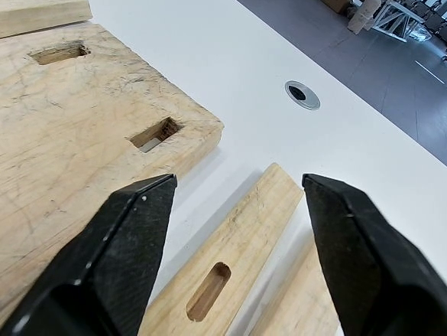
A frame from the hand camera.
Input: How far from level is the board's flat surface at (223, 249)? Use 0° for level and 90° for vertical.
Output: 3°
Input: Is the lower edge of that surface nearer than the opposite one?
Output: Yes
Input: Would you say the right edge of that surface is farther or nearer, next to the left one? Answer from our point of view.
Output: Farther
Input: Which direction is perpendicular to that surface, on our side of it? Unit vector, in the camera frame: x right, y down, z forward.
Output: x=0.33, y=-0.55, z=-0.77
